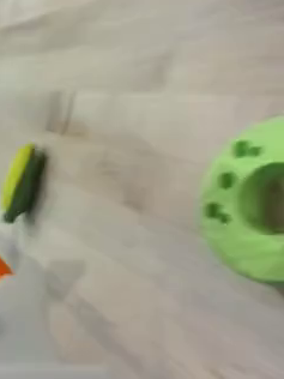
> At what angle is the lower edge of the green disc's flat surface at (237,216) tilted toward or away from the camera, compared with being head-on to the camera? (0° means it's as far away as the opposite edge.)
Toward by 10 degrees
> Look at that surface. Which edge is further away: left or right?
Left
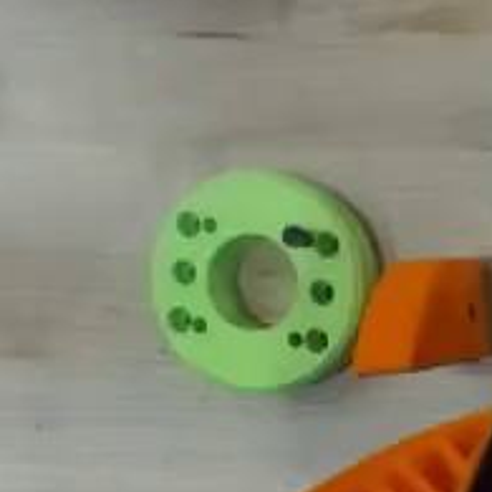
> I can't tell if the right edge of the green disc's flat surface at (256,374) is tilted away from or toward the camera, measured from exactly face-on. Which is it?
Toward
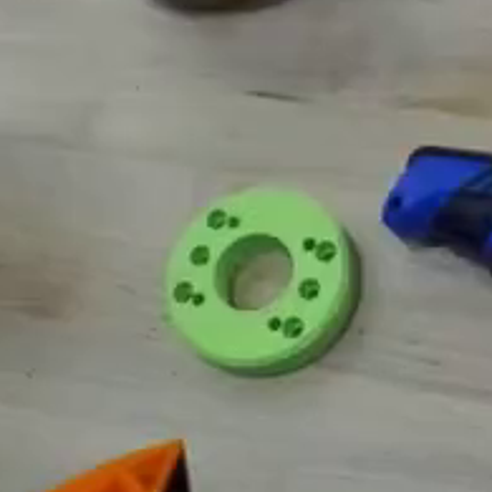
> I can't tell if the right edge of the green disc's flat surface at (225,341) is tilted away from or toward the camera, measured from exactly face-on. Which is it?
Toward
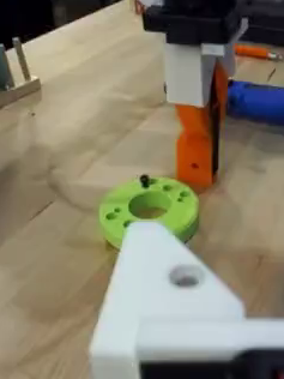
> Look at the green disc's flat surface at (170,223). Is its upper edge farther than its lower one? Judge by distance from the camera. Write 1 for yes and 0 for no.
1
